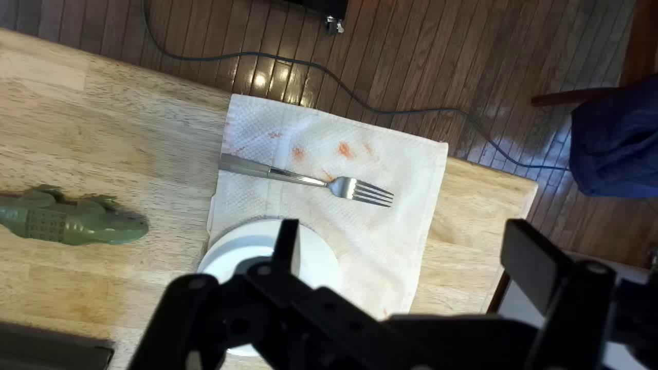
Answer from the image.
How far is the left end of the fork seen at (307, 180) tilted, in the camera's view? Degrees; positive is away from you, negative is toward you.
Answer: -8
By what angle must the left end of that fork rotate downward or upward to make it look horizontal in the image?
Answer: Turn it down by 12°
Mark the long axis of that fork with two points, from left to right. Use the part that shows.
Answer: (219, 162) and (393, 198)
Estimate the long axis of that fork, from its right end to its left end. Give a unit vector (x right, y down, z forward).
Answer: x=-0.96, y=-0.20, z=-0.19
